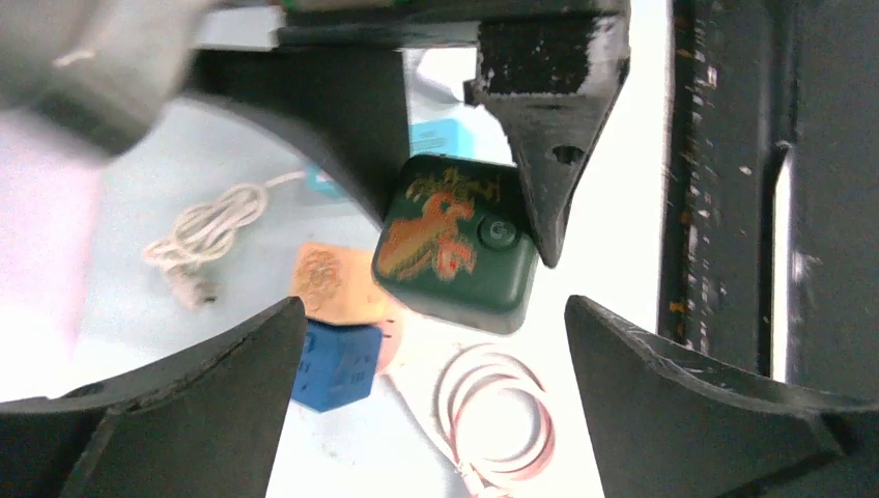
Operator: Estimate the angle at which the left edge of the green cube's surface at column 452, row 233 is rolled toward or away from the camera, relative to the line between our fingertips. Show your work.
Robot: Normal (right, down, forward): (-0.19, -0.32, -0.93)
Line between the fingertips: (1.00, 0.00, 0.00)
Result: away from the camera by 11 degrees
